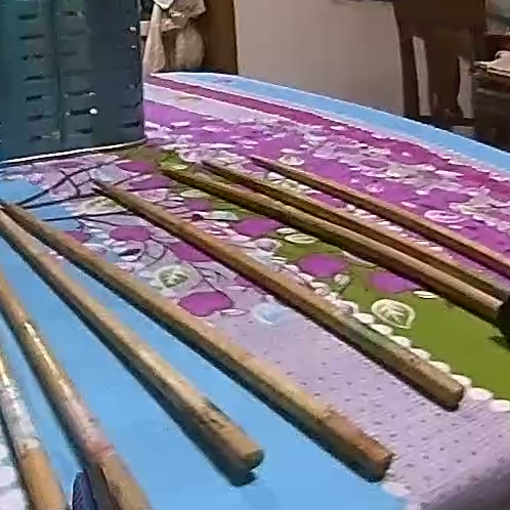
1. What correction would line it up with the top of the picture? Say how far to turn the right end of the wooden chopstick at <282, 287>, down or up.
Turn it up by 31°
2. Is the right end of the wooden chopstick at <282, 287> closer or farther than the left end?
Closer
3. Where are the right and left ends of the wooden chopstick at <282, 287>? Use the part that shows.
<459, 403> and <95, 182>
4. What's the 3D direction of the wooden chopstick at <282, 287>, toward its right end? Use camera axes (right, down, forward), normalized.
[0.62, 0.33, -0.71]
